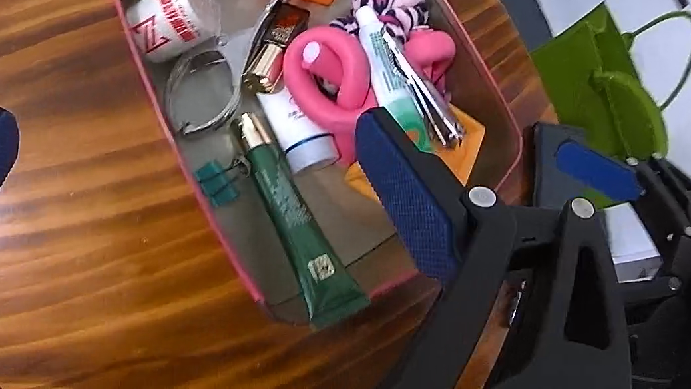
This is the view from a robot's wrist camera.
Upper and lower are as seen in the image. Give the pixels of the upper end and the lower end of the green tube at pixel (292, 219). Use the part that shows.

(243, 116) and (341, 320)

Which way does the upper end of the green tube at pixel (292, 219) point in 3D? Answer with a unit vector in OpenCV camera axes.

x=-0.48, y=-0.83, z=0.27

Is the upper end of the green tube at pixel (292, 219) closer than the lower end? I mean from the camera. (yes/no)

no

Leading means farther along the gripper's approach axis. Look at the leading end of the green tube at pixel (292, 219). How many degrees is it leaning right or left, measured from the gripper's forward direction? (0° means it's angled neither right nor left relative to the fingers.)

17° left

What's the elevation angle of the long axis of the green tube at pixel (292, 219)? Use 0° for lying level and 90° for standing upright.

23°

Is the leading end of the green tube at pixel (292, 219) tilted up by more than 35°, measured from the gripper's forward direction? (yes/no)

no

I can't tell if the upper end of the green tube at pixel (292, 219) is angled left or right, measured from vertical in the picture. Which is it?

left

